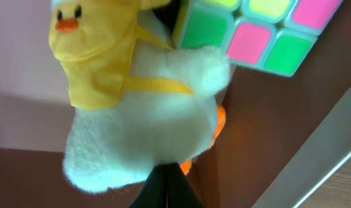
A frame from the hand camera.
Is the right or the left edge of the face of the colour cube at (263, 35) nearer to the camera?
Left
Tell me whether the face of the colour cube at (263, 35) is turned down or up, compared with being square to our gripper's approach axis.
Down
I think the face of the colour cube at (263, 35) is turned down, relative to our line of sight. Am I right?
Yes
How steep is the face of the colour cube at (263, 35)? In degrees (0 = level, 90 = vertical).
3 degrees
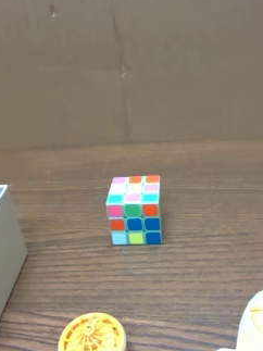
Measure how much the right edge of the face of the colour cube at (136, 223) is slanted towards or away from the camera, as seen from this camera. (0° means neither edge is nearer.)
2 degrees towards
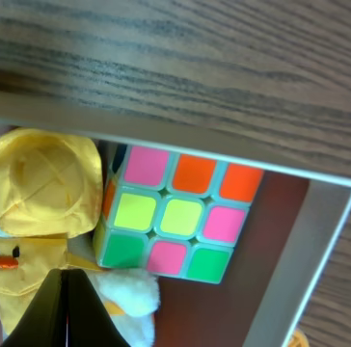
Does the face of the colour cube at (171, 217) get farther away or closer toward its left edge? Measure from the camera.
Closer
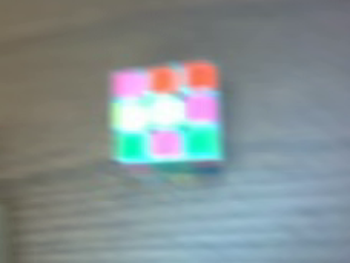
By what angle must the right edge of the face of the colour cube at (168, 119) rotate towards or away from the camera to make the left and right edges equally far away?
Turn it 9 degrees away from the camera
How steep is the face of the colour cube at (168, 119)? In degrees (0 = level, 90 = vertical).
1 degree
